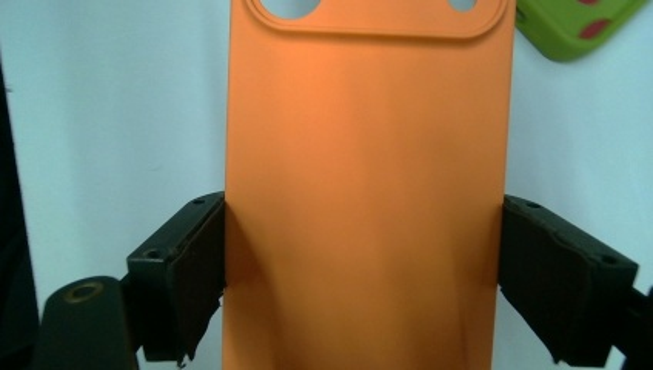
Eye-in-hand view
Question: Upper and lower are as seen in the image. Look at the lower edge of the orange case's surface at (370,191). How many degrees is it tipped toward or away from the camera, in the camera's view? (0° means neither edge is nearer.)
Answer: Away from the camera by 4°.

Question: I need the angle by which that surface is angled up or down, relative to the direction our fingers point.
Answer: Up by 15°.

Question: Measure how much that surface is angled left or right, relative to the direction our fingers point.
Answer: 0°.

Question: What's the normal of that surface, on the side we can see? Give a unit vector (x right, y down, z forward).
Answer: [0.01, 0.04, -1.00]

